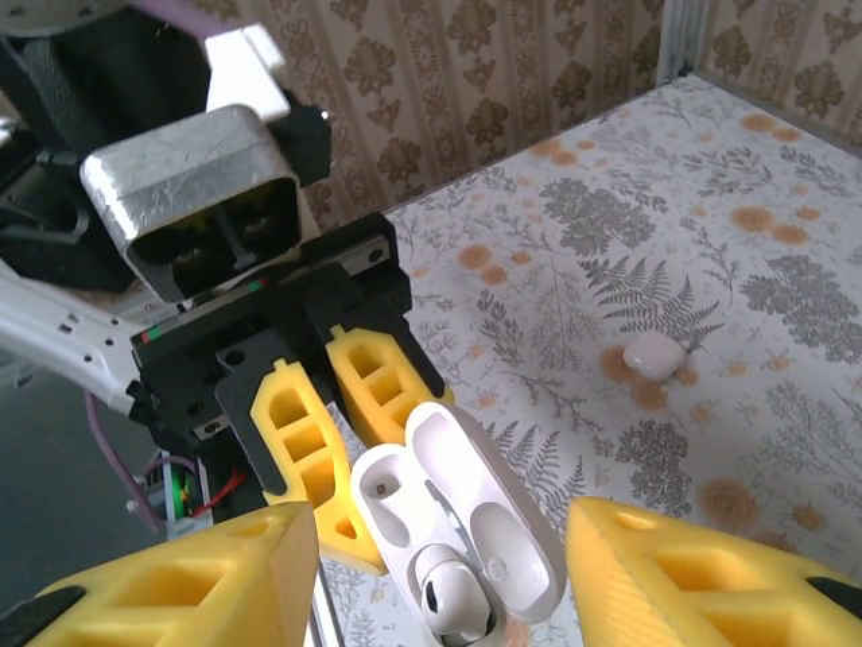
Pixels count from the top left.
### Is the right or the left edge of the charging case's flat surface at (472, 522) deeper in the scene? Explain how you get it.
Normal (right, down, forward): x=-0.70, y=-0.01, z=-0.72
Result: The left edge.

